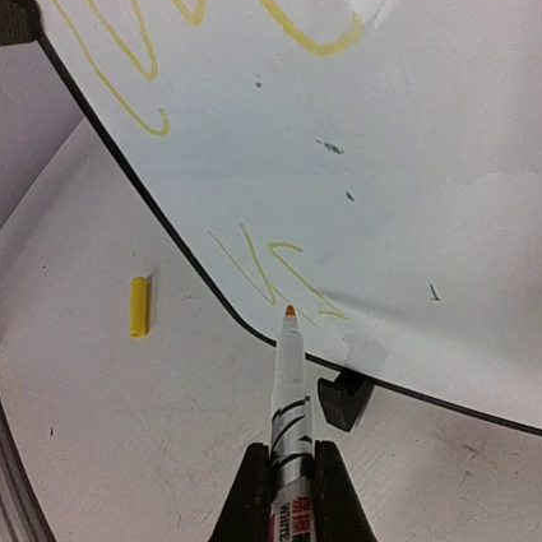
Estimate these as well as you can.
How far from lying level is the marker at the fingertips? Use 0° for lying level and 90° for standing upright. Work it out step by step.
Ends: upper (290,306); lower (292,541)
Axis, lower to upper (right, down, forward): x=0.04, y=-0.51, z=0.86
Up: x=-0.48, y=-0.39, z=-0.78
Result: 30 deg.
